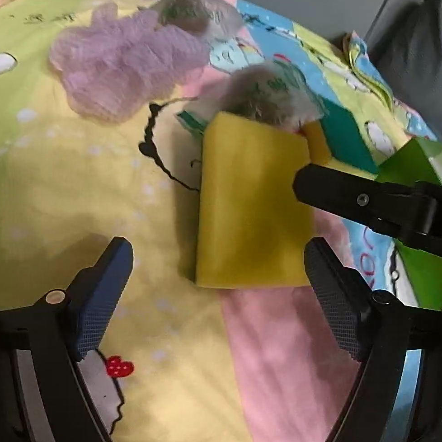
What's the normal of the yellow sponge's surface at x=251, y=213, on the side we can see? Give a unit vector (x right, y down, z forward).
x=0.37, y=-0.13, z=-0.92

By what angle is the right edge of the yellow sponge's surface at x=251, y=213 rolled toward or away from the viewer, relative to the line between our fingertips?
20° away

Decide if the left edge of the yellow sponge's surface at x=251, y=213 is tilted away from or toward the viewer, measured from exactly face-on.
toward

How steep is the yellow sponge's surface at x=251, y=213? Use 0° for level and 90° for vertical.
18°

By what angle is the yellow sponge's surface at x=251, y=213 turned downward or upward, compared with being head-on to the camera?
10° up

